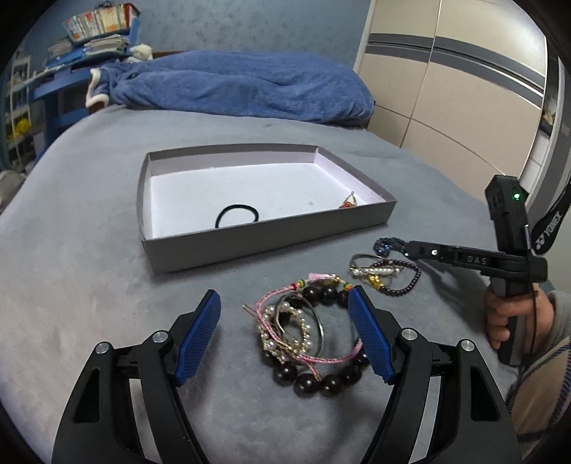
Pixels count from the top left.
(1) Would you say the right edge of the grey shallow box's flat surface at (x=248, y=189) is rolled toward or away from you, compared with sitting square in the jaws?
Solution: Away from me.
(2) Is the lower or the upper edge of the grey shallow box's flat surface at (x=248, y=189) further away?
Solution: The upper edge.
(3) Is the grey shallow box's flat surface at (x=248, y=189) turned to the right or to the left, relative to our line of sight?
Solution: To the right.
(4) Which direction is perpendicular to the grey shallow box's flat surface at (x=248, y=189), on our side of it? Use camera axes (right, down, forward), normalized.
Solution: x=0.20, y=-0.76, z=-0.61
